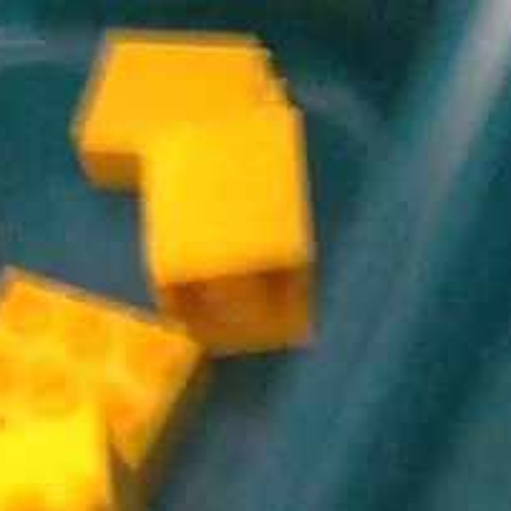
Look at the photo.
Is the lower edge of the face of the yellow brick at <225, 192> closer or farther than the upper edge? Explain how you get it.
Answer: Normal (right, down, forward): (-0.09, -0.57, -0.82)
Result: closer
